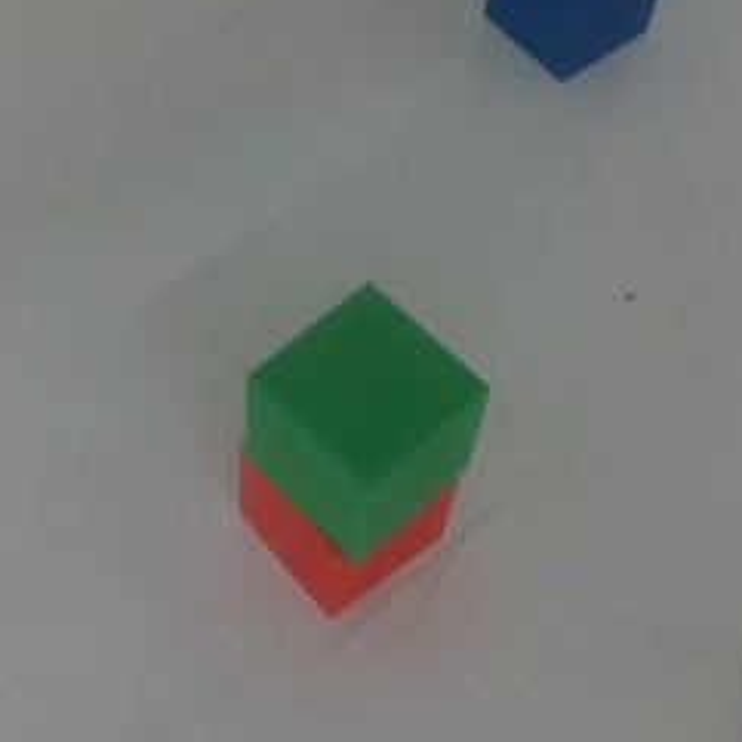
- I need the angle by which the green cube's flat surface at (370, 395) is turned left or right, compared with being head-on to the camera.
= Right by 2°.
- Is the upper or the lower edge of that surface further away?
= Upper.
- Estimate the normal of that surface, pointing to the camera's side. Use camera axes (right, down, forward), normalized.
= (0.03, -0.41, -0.91)
